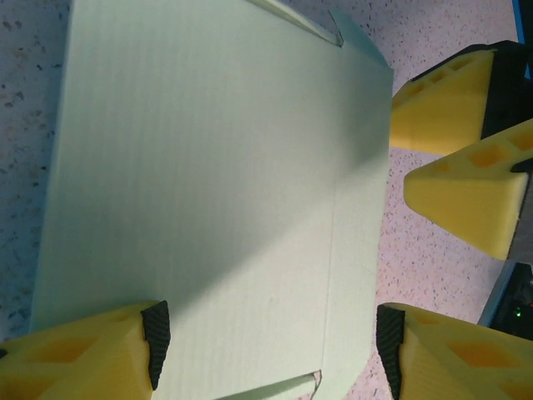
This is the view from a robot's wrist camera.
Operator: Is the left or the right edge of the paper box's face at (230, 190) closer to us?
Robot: left
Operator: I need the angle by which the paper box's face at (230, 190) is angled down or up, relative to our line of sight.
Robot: 2° up
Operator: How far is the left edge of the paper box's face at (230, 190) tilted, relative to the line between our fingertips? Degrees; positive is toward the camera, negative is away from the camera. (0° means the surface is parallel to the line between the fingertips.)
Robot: 36
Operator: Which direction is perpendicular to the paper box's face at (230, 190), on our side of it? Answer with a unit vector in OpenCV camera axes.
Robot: x=0.57, y=0.00, z=-0.82
